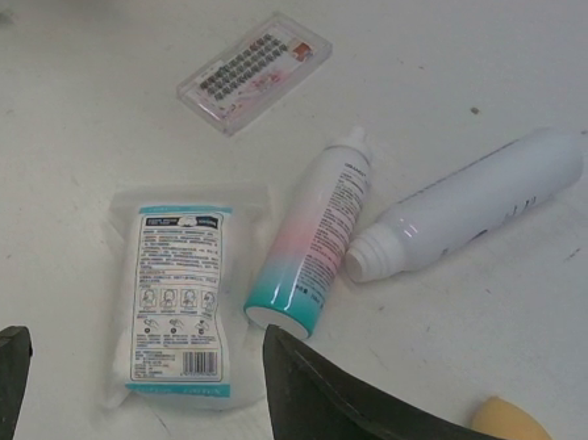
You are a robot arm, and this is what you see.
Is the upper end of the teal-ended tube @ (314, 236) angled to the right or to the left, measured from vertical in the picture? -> right
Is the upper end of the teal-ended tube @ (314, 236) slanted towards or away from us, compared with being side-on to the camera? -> away
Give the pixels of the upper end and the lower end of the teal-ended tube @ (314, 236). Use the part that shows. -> (356, 132) and (274, 332)
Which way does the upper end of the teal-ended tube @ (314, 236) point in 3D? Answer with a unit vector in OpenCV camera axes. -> [0.33, -0.80, 0.50]
